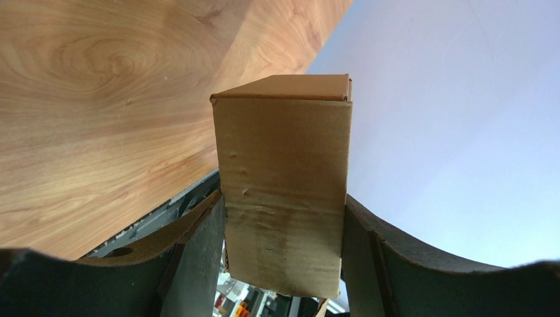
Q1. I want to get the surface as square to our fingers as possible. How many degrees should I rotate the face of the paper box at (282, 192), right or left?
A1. turn it right by 15 deg

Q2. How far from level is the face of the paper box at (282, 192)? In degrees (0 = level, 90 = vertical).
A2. 87 deg

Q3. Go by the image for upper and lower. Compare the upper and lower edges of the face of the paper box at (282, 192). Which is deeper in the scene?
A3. lower

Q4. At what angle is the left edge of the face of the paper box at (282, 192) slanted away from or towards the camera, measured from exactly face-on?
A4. away by 16 deg

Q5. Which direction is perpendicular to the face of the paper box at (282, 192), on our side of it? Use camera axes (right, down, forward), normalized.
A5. [-0.24, 0.37, -0.89]

